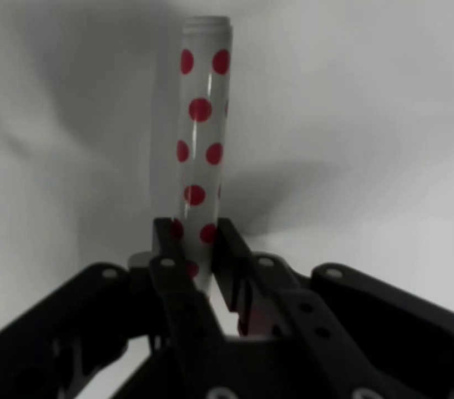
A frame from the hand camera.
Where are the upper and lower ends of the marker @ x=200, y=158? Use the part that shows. x=207, y=16 and x=195, y=290
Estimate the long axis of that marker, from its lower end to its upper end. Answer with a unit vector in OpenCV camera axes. [0.06, -0.95, -0.32]
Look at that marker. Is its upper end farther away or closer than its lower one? Closer.
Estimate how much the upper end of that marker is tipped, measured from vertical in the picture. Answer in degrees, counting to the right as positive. 3
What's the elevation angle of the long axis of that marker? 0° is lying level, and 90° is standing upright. 0 deg.
